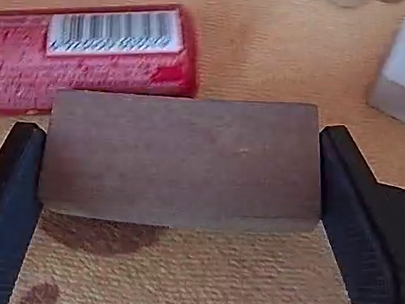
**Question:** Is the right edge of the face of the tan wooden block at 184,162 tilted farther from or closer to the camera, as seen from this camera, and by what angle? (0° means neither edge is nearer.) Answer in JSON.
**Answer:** {"direction": "closer", "degrees": 2}

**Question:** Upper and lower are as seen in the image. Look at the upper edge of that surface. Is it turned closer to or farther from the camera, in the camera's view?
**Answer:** Farther

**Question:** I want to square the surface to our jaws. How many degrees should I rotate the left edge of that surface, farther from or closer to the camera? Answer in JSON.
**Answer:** {"turn": "closer", "degrees": 3}

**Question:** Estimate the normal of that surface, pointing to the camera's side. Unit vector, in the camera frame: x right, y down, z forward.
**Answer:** [0.00, -0.28, -0.96]

